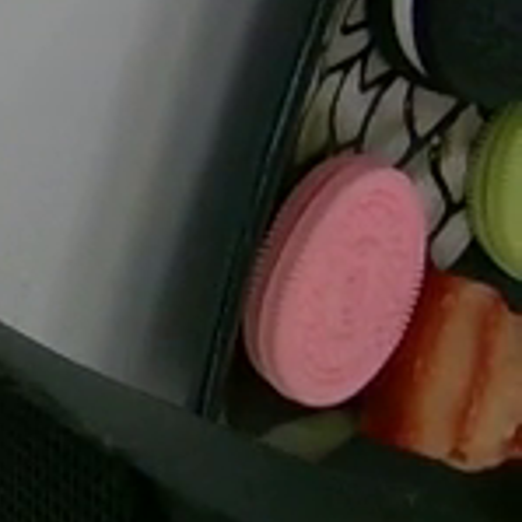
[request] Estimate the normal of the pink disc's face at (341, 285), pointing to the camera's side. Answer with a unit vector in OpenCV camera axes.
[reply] x=0.83, y=0.29, z=-0.48
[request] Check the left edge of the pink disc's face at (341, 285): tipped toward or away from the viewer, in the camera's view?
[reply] toward the viewer
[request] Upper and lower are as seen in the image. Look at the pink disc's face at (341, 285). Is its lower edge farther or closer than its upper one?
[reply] farther
